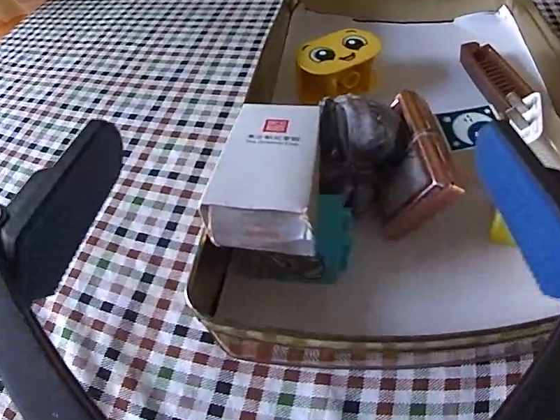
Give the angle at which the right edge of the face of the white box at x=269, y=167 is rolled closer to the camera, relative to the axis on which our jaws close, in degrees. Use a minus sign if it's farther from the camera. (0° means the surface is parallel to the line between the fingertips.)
0

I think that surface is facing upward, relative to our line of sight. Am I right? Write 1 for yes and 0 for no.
1

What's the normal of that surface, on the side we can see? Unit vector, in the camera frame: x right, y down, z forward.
x=-0.02, y=-0.70, z=-0.71

